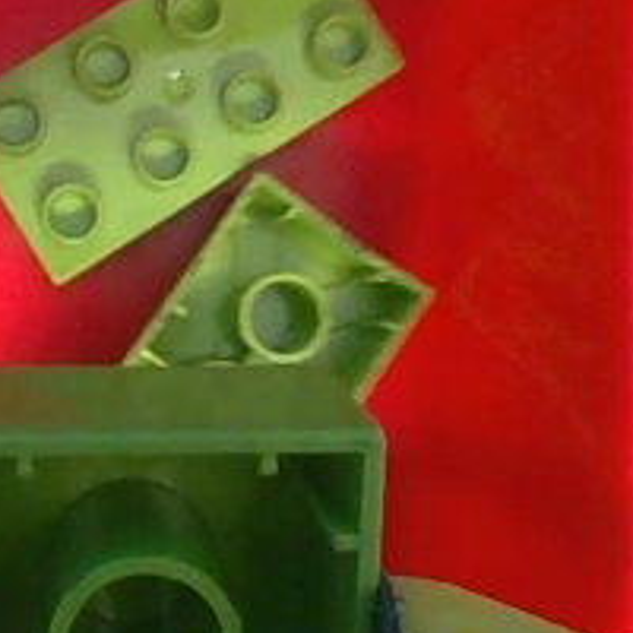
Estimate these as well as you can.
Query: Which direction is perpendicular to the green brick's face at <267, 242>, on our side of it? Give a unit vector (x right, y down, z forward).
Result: x=0.09, y=0.04, z=-0.99
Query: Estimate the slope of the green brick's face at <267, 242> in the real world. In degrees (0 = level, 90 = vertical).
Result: 7°
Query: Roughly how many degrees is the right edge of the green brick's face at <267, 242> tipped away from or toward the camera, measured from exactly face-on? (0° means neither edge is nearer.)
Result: 3° away
